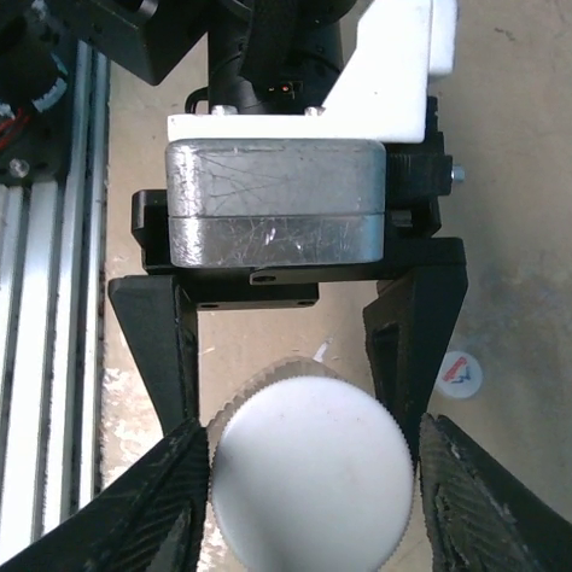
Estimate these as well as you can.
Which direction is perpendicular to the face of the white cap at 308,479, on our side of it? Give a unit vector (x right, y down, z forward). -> (0.01, -0.23, -0.97)
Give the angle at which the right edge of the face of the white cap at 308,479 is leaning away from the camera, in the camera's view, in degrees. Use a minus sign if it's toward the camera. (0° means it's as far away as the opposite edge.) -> 3
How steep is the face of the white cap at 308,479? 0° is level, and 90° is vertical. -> 9°
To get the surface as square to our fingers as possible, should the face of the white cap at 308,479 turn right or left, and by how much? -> turn it 6° left
